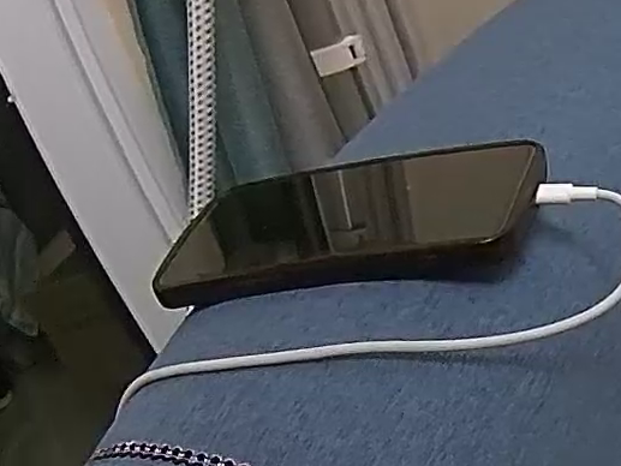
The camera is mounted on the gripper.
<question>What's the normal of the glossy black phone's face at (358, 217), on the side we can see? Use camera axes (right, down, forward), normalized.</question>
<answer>[-0.36, -0.80, -0.49]</answer>
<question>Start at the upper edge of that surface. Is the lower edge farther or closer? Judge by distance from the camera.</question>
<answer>closer</answer>
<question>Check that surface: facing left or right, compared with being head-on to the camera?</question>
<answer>left</answer>
